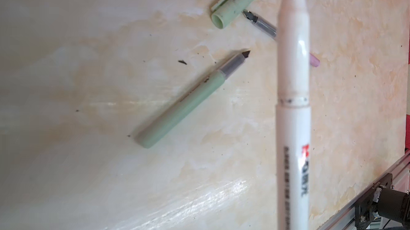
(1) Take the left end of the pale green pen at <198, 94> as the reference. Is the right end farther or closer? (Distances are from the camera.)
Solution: Farther
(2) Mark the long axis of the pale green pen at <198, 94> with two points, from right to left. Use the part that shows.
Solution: <249, 50> and <140, 144>
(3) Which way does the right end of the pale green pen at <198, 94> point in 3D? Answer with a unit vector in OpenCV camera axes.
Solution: x=0.70, y=-0.67, z=0.25
